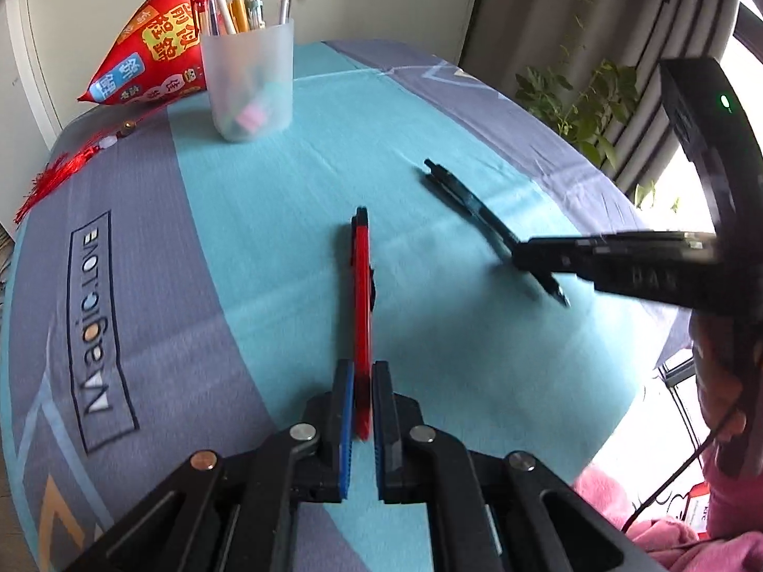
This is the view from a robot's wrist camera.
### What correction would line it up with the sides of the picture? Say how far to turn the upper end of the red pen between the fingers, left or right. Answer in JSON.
{"turn": "none", "degrees": 0}

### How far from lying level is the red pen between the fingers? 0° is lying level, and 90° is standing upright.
1 deg

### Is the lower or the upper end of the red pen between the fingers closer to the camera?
lower

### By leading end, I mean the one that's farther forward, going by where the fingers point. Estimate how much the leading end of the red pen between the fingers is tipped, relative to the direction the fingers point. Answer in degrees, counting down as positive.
-43

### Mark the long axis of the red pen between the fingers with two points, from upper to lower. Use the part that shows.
(x=362, y=207) and (x=363, y=440)

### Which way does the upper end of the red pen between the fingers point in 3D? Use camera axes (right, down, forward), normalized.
(-0.04, -0.85, 0.53)

